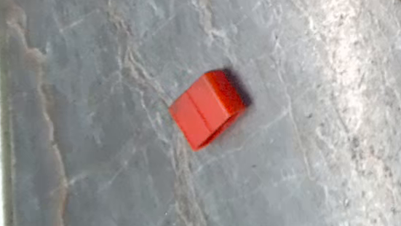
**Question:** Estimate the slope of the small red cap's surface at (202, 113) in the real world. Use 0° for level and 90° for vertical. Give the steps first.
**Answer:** Normal (right, down, forward): x=-0.58, y=0.14, z=-0.80
Up: x=-0.59, y=0.15, z=-0.79
Result: 1 degree

